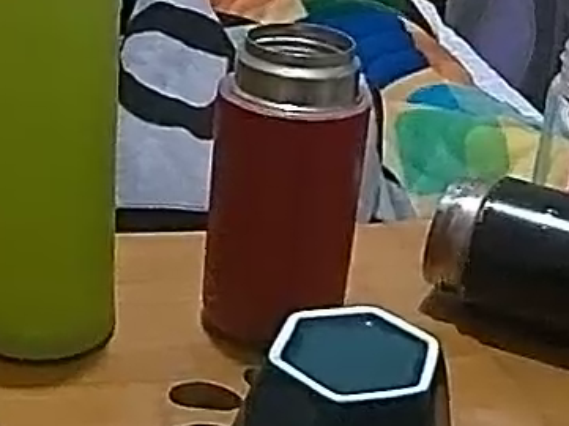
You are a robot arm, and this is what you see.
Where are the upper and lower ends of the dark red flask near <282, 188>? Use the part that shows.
<307, 23> and <255, 352>

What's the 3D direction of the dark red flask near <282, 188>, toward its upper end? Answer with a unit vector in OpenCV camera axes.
(0.14, -0.90, -0.41)

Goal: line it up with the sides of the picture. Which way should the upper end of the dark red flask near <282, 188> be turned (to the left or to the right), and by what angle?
turn it to the left by 9 degrees

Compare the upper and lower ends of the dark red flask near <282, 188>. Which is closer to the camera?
the upper end

